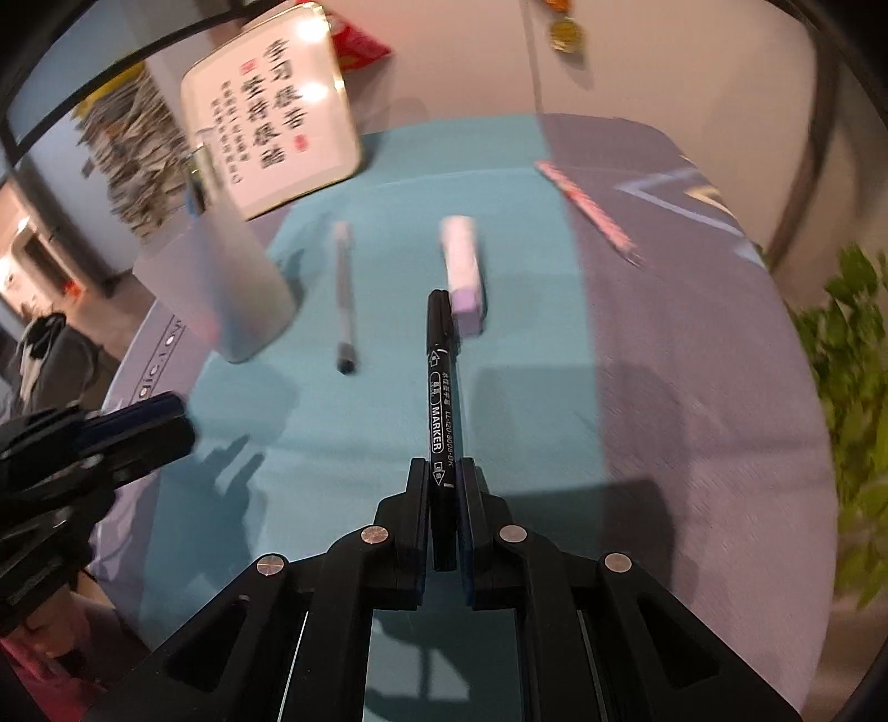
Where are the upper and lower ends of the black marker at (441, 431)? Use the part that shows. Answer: (436, 290) and (446, 570)
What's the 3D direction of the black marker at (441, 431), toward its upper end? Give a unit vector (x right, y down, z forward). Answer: [-0.04, -0.85, 0.53]
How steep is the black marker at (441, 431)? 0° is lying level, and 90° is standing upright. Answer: 2 degrees
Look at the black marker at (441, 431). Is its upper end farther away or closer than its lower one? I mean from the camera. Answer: Farther away
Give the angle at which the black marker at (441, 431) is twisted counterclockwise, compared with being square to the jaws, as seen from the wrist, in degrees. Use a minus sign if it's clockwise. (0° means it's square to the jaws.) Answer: 3
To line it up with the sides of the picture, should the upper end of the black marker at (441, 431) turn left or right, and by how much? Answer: Turn it right by 2 degrees
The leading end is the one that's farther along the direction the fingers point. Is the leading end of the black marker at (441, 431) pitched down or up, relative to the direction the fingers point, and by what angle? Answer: Up by 46 degrees
